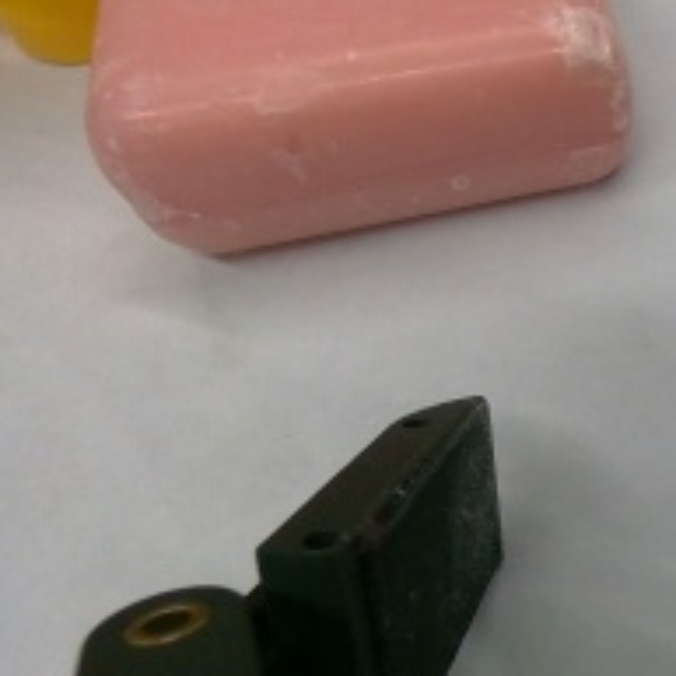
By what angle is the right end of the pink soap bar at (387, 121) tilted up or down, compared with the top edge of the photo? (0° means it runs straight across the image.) 4 degrees up
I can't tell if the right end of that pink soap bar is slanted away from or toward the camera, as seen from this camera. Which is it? Toward the camera
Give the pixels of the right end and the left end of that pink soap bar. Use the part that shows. (630, 103) and (90, 143)
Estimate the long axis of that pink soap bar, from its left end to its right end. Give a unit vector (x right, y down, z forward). (0.95, -0.14, -0.28)
